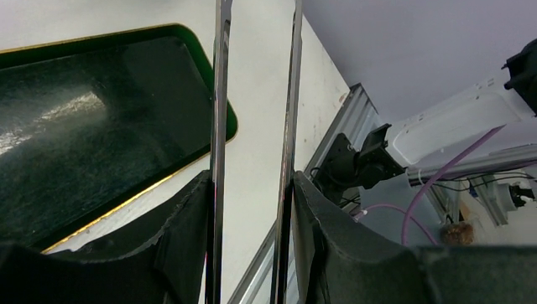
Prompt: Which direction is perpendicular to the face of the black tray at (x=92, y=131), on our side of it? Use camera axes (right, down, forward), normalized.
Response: (0.69, -0.22, -0.69)

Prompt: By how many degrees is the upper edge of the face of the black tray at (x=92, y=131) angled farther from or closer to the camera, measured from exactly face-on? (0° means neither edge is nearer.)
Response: 15 deg farther

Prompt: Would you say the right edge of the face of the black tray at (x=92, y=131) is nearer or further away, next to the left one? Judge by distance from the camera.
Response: further away

